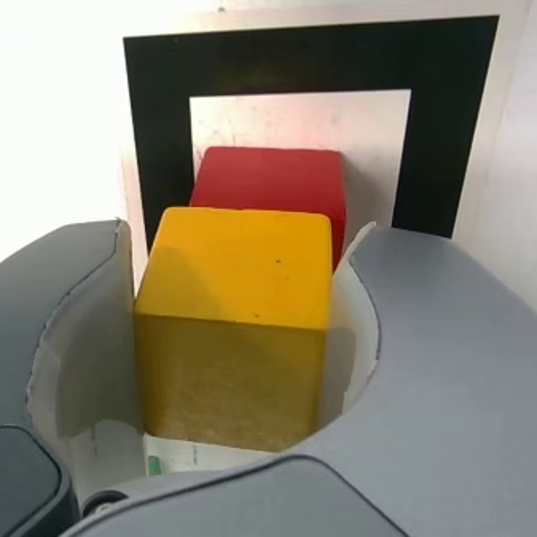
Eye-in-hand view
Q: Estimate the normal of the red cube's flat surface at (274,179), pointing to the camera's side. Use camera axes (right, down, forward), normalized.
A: x=0.06, y=-0.84, z=-0.54
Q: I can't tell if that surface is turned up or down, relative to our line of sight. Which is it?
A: Up
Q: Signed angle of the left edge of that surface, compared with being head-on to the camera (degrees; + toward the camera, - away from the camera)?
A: 7
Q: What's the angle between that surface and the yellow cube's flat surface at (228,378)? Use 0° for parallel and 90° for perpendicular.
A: 83 deg
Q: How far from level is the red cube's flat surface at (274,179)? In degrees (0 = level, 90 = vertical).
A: 88 deg
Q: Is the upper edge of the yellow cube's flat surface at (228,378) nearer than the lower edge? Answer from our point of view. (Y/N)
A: Y
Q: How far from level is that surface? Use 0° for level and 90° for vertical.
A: 9 deg
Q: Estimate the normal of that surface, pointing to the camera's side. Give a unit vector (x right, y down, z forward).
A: x=-0.06, y=0.44, z=-0.90
